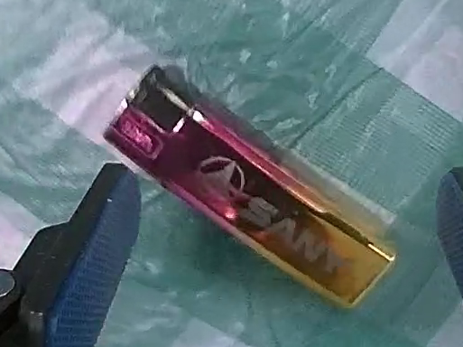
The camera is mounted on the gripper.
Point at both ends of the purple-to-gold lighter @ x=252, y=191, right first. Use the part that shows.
x=382, y=277 and x=125, y=99
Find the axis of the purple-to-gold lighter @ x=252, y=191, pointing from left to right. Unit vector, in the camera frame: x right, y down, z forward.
[0.81, 0.58, 0.11]
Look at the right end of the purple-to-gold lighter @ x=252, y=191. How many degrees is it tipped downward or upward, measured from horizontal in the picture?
down by 35 degrees
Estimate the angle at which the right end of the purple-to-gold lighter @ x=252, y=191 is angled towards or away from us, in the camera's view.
away by 10 degrees
